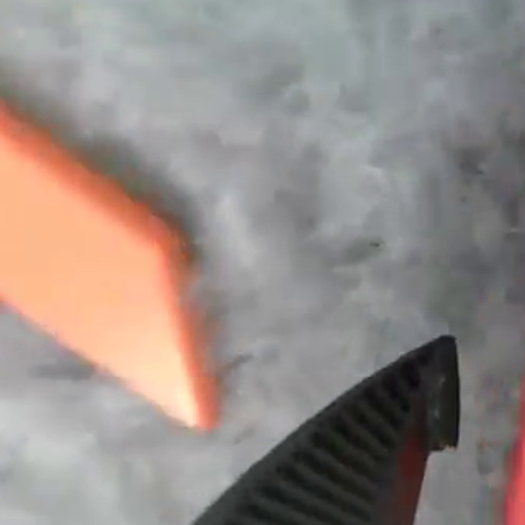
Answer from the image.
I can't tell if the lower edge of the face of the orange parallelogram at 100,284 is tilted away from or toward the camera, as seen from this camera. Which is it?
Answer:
Away from the camera.
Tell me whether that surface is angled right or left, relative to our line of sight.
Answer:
Left.
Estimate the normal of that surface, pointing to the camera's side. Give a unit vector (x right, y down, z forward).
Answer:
(-0.34, 0.31, -0.89)
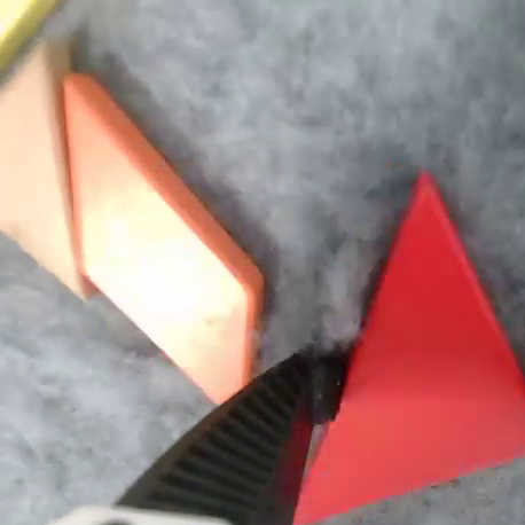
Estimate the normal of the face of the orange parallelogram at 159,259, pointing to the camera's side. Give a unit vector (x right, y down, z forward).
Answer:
(-0.24, 0.43, -0.87)
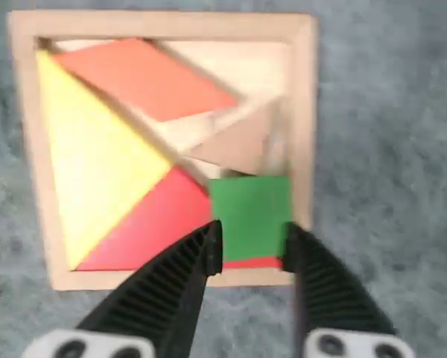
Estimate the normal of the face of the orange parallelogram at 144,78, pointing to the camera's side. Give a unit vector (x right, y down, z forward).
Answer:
(0.01, 0.17, -0.99)
